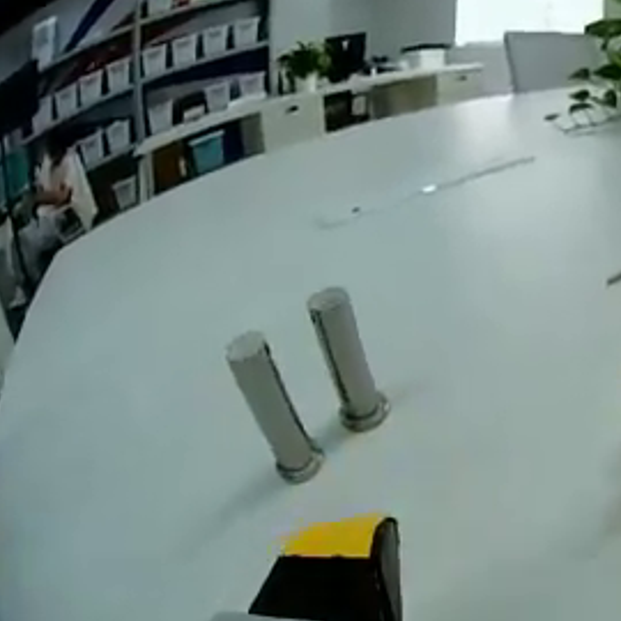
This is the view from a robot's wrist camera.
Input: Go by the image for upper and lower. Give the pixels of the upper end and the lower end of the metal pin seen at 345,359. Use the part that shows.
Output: 324,289 and 370,427
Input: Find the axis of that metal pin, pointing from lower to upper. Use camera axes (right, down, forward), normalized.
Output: x=-0.28, y=-0.85, z=-0.45
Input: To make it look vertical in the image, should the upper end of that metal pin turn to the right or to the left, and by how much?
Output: Turn it 18° right
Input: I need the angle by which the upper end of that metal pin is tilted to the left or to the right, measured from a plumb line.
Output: 0°
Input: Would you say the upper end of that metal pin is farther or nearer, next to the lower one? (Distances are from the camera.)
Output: Nearer
